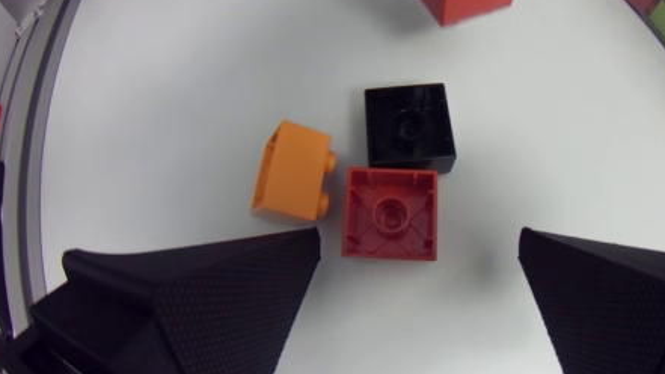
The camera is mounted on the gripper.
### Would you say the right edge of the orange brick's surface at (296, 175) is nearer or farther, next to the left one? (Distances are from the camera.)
Farther.

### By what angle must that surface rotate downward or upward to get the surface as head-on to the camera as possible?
Turn it 12 degrees downward.

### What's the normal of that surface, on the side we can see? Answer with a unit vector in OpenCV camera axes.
(0.31, -0.18, -0.93)

